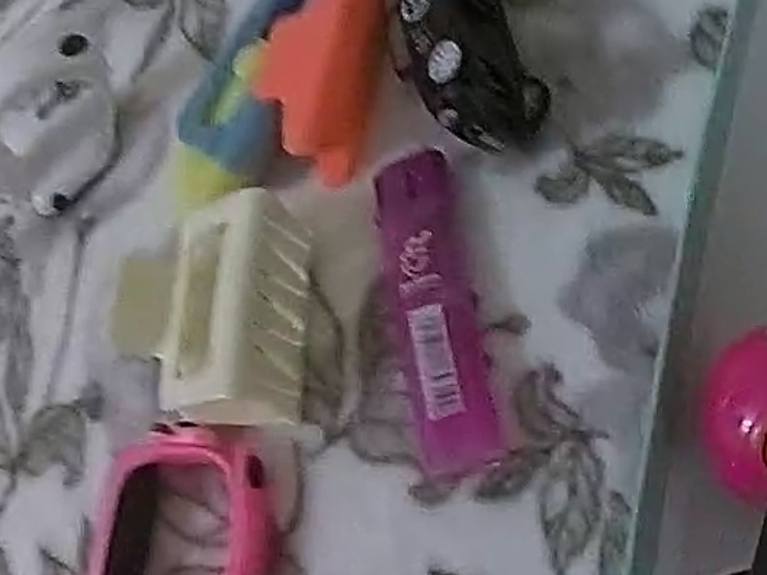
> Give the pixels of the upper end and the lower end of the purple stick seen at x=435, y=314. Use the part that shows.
x=407, y=151 and x=473, y=476
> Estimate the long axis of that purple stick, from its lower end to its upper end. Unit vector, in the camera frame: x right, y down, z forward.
[-0.15, -0.88, 0.45]
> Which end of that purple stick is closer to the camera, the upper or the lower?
the lower end
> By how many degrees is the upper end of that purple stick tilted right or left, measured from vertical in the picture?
left by 11°
